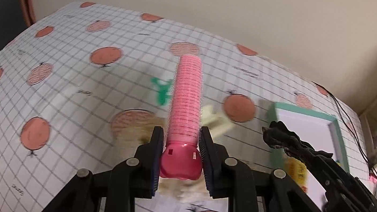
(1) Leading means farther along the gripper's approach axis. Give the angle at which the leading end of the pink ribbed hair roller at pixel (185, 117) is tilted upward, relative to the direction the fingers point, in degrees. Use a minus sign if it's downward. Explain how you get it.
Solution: Ends: upper (190, 54); lower (179, 179)
Axis, lower to upper (right, down, forward): (0.07, -0.87, 0.48)
Fingers: (-0.06, -0.36, 0.93)
Result: 40
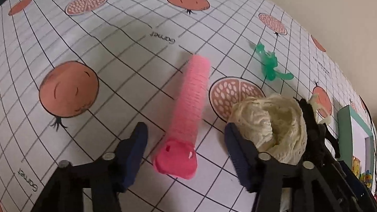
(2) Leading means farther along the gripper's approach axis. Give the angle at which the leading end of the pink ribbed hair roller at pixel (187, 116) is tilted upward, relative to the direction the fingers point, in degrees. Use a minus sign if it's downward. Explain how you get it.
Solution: Ends: upper (201, 55); lower (171, 176)
Axis, lower to upper (right, down, forward): (0.21, -0.86, 0.47)
Fingers: (-0.03, -0.39, 0.92)
Result: 39
